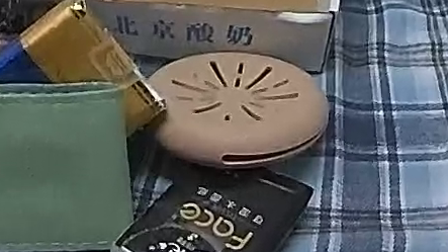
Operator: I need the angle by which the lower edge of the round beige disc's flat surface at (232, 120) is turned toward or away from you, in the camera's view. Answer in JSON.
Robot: {"direction": "toward", "degrees": 56}
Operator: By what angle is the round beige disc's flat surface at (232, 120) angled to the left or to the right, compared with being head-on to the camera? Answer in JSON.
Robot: {"direction": "right", "degrees": 5}
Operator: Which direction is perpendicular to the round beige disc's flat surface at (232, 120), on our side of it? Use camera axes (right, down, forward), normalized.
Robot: (0.04, -0.83, -0.56)
